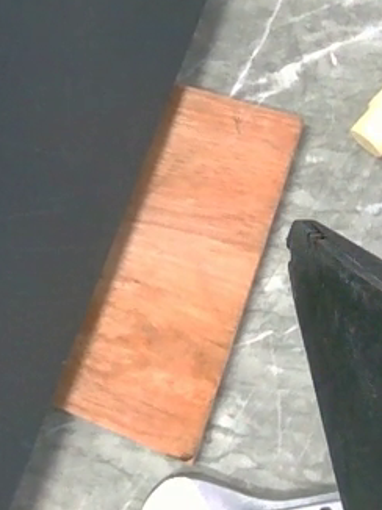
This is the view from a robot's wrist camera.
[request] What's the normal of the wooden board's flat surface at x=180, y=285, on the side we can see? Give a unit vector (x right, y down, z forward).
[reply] [-0.10, -0.13, -0.99]
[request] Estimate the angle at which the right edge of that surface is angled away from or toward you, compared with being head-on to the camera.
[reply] 7° toward
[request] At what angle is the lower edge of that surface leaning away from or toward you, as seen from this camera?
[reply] 5° toward
